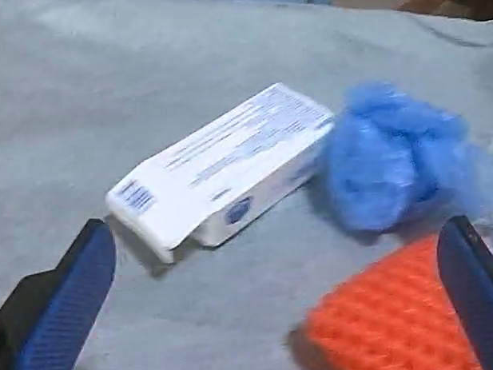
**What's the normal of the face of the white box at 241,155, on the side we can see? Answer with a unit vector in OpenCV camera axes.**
(-0.02, -0.69, -0.72)

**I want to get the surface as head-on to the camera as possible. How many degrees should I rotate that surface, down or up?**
Turn it down by 47 degrees

